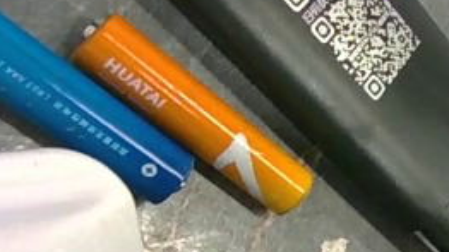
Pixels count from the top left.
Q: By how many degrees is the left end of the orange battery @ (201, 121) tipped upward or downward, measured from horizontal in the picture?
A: upward by 39 deg
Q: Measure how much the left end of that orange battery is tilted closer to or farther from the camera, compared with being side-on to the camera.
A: closer to the camera by 10 deg
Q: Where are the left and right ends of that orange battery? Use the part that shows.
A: (87, 29) and (301, 201)
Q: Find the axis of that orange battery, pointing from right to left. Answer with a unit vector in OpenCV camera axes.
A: [-0.74, -0.64, -0.20]
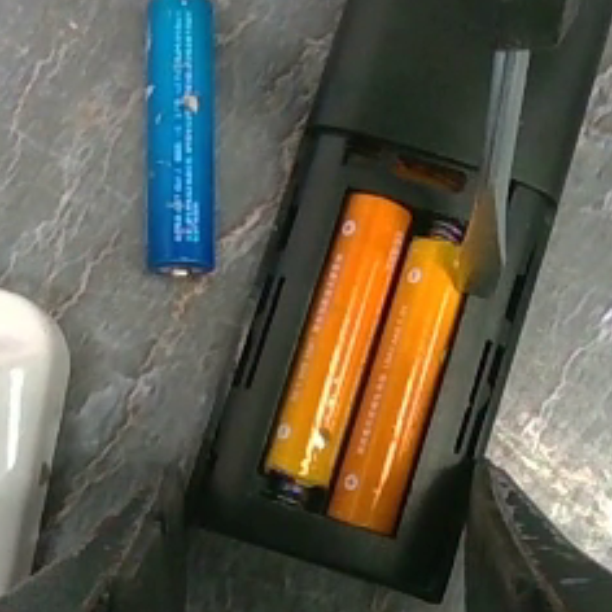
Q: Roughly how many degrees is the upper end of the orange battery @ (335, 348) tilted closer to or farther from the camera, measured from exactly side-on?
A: farther from the camera by 7 deg
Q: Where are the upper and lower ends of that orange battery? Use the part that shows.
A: (383, 197) and (286, 499)
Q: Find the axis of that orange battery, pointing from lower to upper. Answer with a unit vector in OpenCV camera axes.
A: [0.31, -0.94, 0.15]
